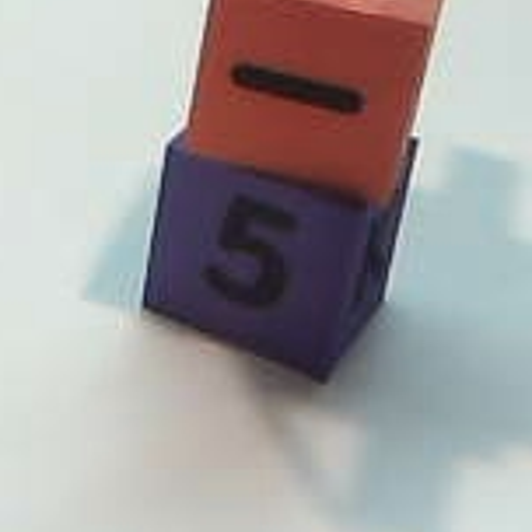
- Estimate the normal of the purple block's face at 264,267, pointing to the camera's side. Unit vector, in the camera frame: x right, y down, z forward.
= [-0.31, 0.45, -0.84]
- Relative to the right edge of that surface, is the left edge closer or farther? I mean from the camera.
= Farther.
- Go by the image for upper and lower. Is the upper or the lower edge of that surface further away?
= Lower.
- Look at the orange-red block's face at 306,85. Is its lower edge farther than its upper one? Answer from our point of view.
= Yes.
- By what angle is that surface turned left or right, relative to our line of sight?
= Left by 14 degrees.
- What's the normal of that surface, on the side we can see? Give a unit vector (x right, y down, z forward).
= [-0.26, 0.49, -0.83]
